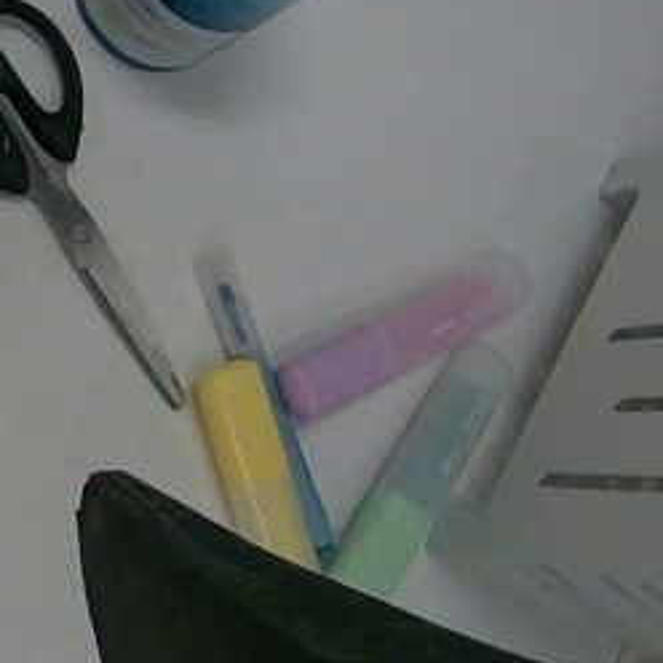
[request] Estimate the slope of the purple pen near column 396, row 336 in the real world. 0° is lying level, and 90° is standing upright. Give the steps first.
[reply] Ends: right column 523, row 267; left column 282, row 398
Axis, left to right (right, down, forward): (0.64, -0.37, 0.67)
Up: (0.63, -0.11, -0.77)
Result: 4 degrees.
